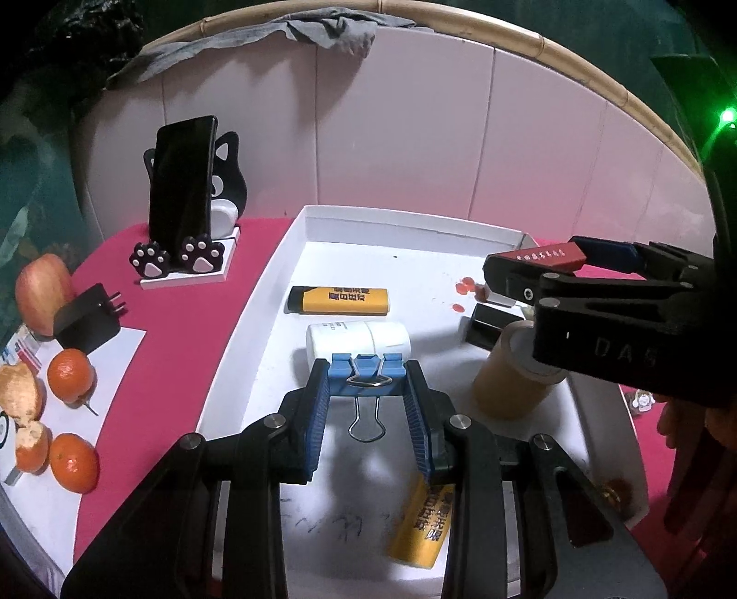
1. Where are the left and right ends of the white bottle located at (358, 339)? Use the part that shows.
(306, 341) and (410, 336)
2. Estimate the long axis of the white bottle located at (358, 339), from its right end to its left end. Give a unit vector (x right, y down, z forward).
(-0.94, 0.00, -0.34)
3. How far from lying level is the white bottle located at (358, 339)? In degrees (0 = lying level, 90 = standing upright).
9°.
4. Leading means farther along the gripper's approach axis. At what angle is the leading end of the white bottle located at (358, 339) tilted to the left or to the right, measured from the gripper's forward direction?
72° to the right.
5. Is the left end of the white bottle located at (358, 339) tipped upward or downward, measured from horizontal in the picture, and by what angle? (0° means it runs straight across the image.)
3° downward.
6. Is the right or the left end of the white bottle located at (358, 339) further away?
The right end.
